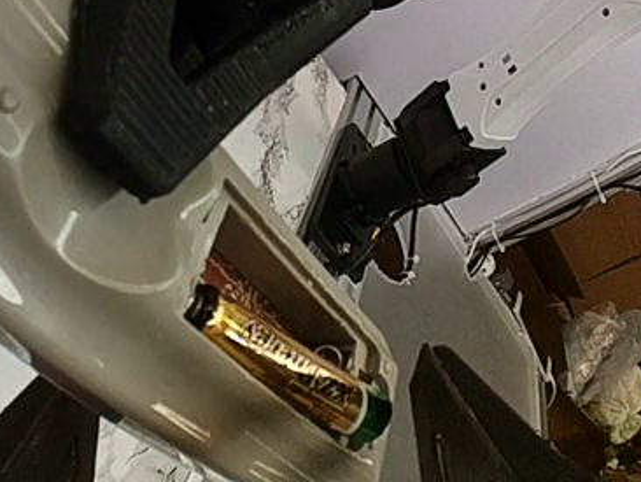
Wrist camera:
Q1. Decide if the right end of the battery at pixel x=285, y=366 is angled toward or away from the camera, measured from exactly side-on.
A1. Away.

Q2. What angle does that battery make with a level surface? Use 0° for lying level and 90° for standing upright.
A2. 5 degrees.

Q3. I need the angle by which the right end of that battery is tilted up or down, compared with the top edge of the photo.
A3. Down by 35 degrees.

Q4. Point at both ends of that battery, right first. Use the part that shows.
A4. x=384, y=431 and x=190, y=296

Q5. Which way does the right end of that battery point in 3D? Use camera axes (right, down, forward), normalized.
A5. x=0.66, y=0.59, z=0.47

